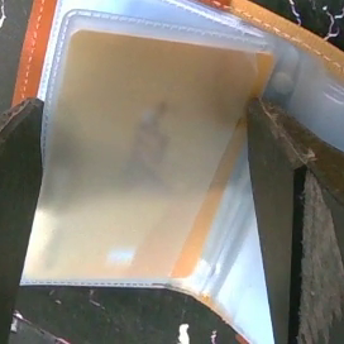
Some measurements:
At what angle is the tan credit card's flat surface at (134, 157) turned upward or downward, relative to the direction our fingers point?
Up by 21 deg.

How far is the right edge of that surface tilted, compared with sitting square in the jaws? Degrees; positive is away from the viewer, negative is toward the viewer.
13

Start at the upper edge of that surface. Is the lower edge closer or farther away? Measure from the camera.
Farther away.

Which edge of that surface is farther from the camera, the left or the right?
Right.

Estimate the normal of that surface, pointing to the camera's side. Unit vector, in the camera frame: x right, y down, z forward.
[0.23, 0.65, -0.72]

